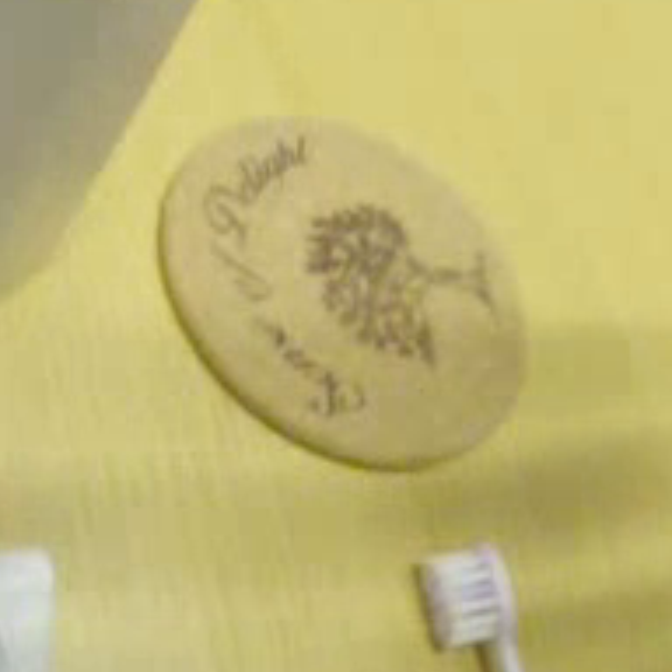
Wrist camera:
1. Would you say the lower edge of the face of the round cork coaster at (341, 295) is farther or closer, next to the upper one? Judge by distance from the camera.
closer
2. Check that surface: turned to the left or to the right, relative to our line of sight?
to the right
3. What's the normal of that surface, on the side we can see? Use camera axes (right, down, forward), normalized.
x=0.49, y=-0.46, z=-0.74
